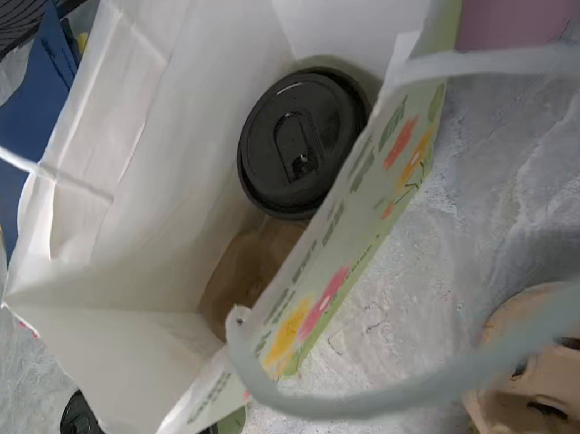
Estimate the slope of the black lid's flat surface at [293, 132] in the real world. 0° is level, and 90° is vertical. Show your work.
Normal (right, down, forward): x=-0.27, y=-0.21, z=-0.94
Up: x=-0.28, y=-0.24, z=-0.93
Result: 2 deg
